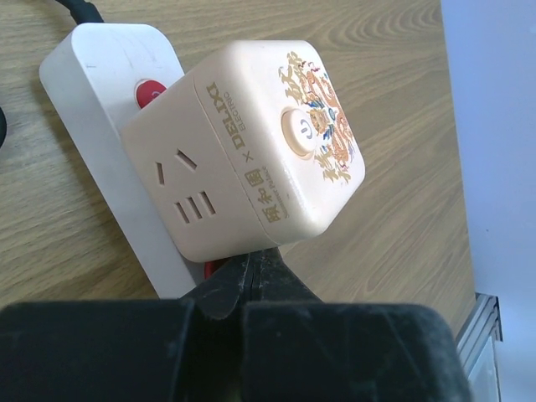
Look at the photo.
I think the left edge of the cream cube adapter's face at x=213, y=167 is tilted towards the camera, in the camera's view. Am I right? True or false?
False.
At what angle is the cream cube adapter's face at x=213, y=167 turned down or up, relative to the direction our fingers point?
26° up.
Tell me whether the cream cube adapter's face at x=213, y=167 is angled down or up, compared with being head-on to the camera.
Down.
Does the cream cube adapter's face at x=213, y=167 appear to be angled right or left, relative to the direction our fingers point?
Left.
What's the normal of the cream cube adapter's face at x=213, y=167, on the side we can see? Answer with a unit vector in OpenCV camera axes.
[-0.46, 0.37, -0.80]
